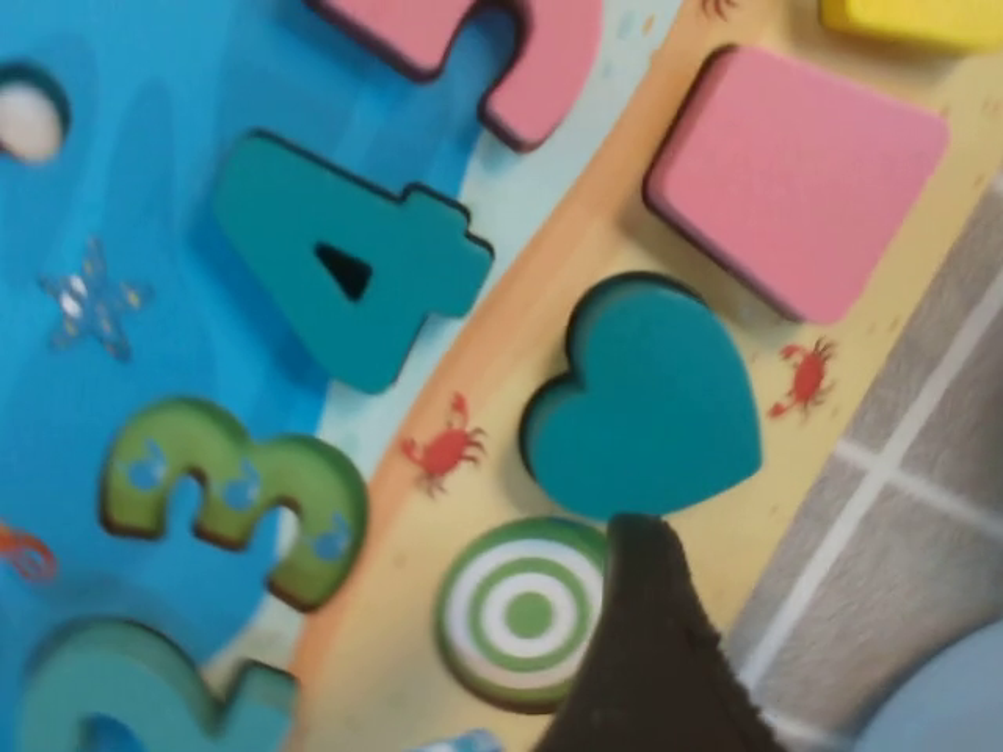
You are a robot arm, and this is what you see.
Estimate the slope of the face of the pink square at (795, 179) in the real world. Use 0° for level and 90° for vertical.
4 deg
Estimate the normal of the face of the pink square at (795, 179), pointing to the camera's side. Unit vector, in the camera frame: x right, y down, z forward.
[0.07, 0.22, -0.97]
